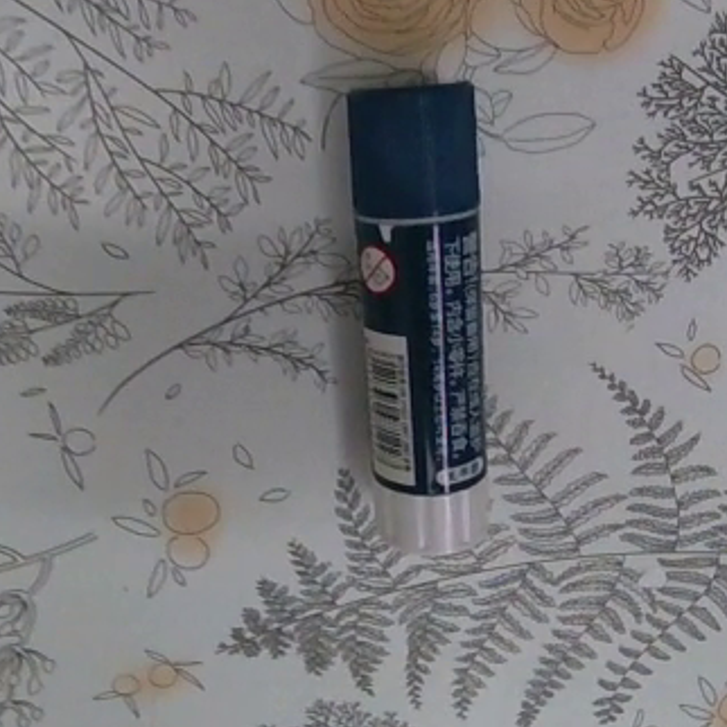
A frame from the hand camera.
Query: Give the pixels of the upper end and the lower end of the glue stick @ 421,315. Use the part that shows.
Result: 406,86 and 436,552
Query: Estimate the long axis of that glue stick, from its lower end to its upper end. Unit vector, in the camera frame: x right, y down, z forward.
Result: [-0.07, -0.94, -0.34]
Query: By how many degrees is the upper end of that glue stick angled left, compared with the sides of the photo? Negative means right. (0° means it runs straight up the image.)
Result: 4
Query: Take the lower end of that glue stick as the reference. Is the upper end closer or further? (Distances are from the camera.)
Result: Closer
